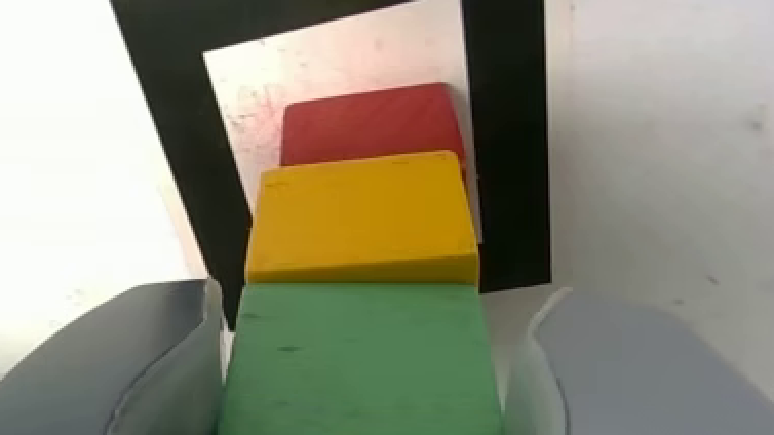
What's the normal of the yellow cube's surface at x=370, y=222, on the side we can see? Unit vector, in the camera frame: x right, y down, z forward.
(-0.05, -0.85, -0.52)
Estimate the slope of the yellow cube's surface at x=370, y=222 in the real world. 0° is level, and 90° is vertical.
89 degrees
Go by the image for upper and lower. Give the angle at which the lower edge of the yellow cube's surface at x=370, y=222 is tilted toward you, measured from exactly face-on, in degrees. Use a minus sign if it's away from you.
59
